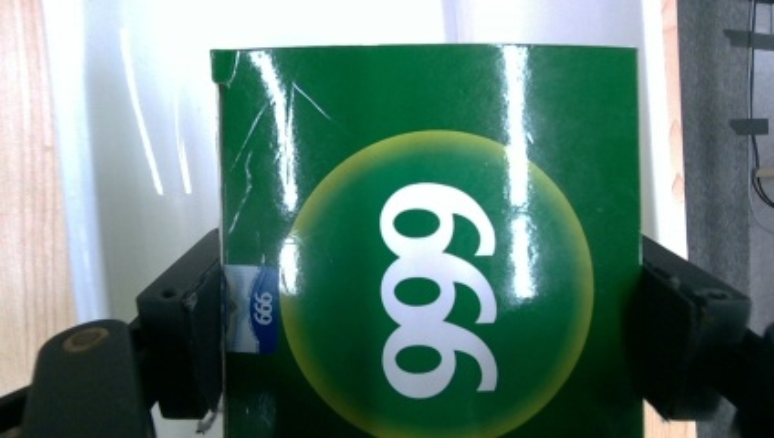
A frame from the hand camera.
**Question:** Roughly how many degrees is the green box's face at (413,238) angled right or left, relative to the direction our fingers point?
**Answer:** left by 1 deg

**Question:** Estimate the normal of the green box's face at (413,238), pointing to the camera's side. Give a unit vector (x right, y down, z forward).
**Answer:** (0.00, 0.05, -1.00)

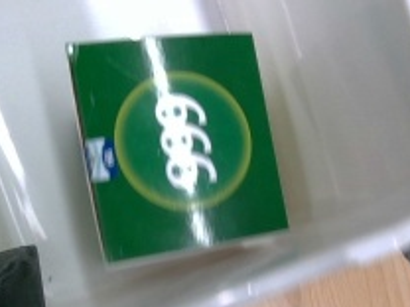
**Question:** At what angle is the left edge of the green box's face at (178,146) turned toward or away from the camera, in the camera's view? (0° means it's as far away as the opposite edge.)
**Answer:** toward by 7 deg

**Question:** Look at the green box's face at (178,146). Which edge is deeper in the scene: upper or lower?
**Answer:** upper

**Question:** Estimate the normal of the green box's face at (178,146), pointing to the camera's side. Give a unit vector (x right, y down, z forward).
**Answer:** (0.17, -0.24, -0.95)

